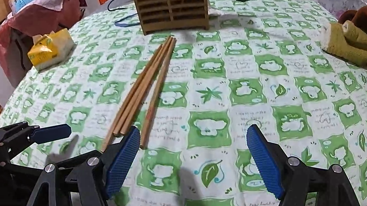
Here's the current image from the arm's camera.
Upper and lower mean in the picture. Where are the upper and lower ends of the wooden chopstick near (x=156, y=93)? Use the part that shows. (x=175, y=38) and (x=141, y=148)
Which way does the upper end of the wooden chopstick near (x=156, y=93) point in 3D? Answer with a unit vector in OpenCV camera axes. [0.13, -0.79, 0.61]
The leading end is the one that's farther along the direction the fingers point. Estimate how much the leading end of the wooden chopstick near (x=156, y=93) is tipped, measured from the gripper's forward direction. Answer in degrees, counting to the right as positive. 6
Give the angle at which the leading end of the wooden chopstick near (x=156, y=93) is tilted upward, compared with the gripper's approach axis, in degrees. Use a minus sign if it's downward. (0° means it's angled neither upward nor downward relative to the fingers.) 31
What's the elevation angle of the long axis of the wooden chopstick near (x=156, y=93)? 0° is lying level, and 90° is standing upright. 0°
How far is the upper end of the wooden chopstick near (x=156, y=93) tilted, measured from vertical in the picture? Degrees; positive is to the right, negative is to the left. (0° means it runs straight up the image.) 17
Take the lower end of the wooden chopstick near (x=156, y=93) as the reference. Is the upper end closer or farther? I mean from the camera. farther
